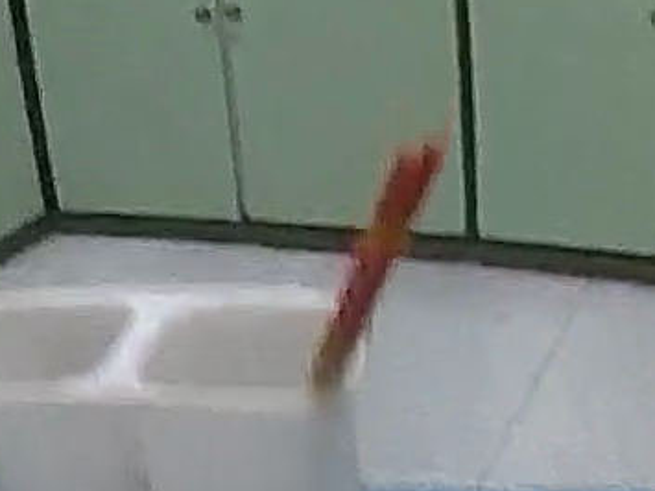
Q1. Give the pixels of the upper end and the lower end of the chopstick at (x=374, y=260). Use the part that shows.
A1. (x=431, y=130) and (x=316, y=391)

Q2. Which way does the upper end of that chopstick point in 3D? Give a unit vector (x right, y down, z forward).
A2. (0.27, -0.68, -0.68)

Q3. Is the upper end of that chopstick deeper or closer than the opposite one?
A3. closer

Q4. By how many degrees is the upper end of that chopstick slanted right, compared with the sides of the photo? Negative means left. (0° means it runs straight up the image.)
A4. 24

